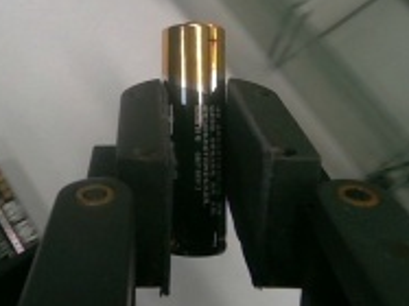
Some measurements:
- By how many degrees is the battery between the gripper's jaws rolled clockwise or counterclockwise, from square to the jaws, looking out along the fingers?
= 0 deg.
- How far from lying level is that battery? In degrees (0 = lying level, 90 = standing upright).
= 10 deg.
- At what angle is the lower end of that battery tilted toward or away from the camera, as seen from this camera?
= Toward the camera by 2 deg.
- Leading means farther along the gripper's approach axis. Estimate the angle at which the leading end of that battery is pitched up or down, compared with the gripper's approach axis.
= Up by 66 deg.
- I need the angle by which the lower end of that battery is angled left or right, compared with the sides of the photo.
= 0 deg.
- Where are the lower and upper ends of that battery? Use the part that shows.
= (200, 254) and (199, 22)
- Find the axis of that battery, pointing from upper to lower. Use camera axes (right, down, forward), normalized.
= [0.00, 1.00, -0.01]
